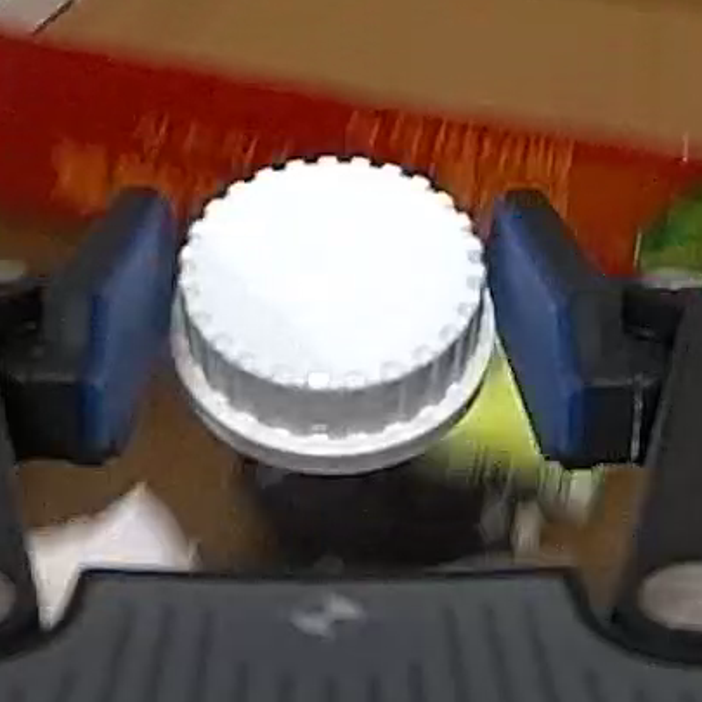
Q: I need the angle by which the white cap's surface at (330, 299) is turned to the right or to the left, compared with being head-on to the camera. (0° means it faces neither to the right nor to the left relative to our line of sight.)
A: left by 1 degree
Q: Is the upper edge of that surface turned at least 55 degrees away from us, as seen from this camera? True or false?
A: false
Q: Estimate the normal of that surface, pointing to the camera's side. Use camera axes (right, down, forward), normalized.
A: [0.00, -0.51, -0.86]
